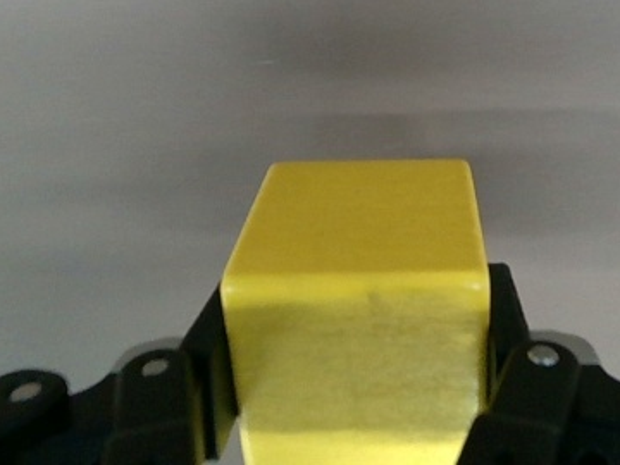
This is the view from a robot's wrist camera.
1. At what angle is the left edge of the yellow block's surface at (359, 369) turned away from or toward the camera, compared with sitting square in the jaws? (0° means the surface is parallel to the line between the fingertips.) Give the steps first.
Normal (right, down, forward): (-0.14, 0.48, -0.86)
Line between the fingertips: (0.99, 0.00, -0.14)
Result: 1° away from the camera
